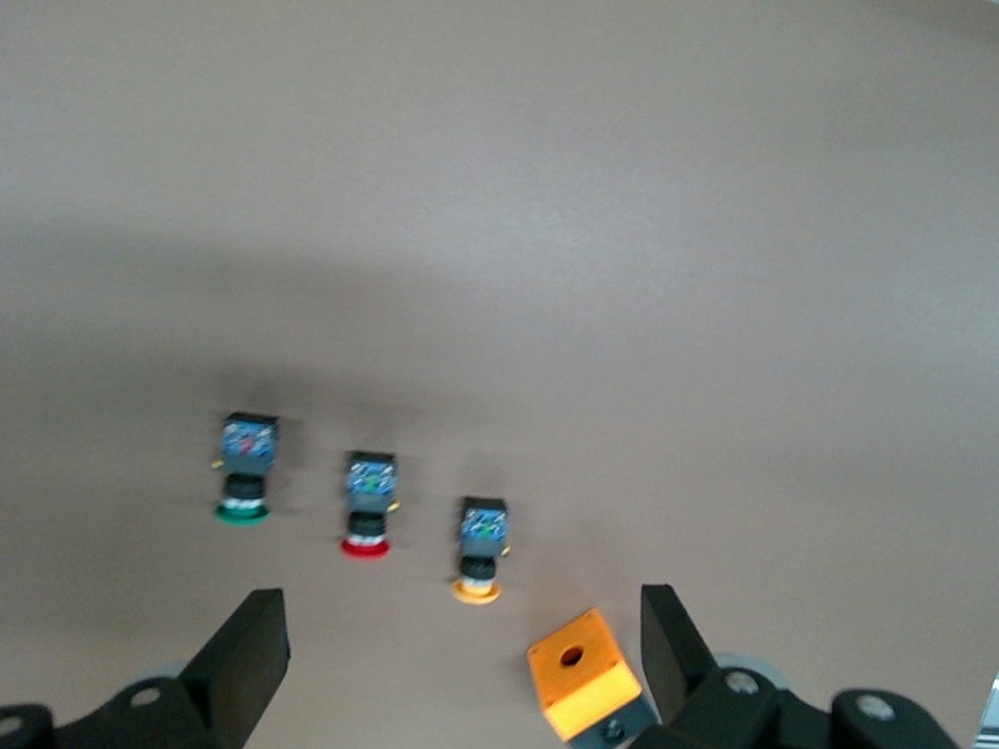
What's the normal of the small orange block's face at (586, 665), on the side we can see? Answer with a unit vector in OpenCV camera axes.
[-0.52, -0.82, -0.24]
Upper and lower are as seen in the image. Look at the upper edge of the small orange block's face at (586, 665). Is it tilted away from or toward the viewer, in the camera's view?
away
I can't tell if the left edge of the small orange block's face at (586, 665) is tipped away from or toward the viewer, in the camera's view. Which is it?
away
